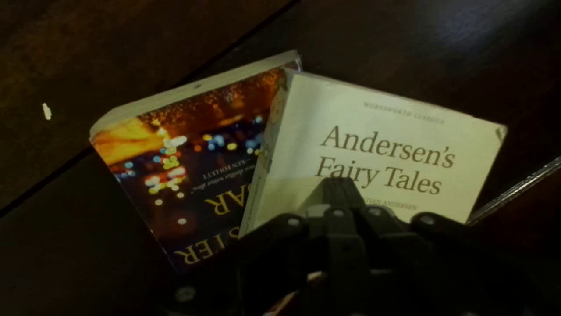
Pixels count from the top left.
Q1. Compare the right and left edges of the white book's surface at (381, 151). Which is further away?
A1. right

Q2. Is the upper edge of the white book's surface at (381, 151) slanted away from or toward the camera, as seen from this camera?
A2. toward

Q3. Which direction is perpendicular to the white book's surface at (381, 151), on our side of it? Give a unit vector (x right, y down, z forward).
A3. [0.12, 0.35, -0.93]

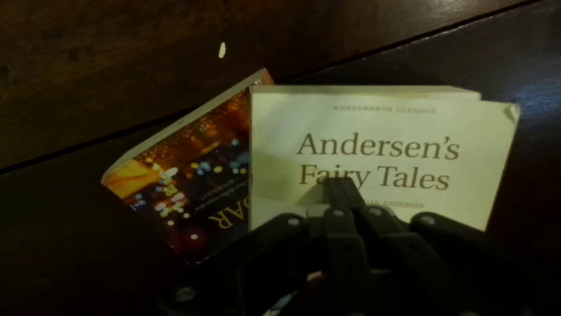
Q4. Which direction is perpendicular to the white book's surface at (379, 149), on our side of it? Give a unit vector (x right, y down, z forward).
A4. [-0.01, 0.35, -0.94]

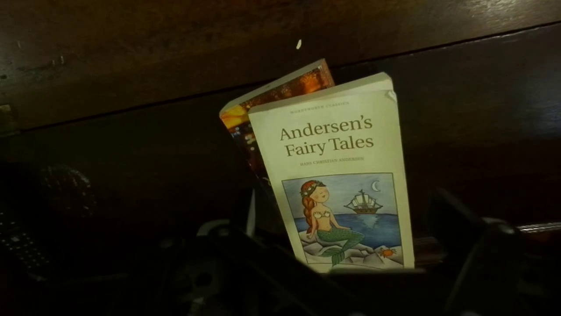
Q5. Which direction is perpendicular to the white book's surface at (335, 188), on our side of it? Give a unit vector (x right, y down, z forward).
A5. [-0.21, 0.48, -0.85]

